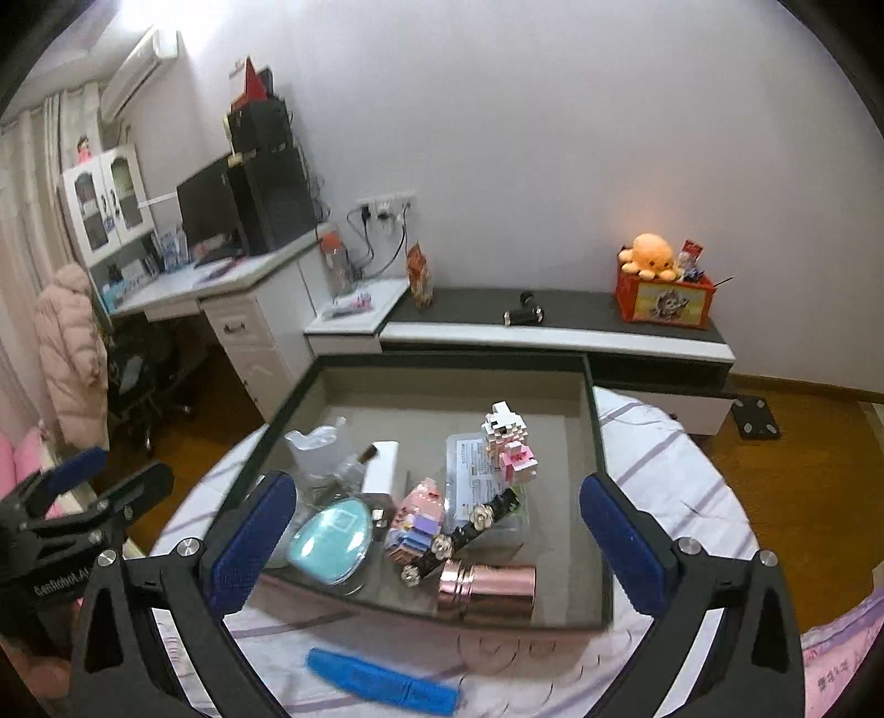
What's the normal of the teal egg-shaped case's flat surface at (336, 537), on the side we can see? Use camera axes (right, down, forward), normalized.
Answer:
x=-0.10, y=-0.82, z=-0.57
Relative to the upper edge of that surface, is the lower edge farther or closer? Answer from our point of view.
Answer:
closer
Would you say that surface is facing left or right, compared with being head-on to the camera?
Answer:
left
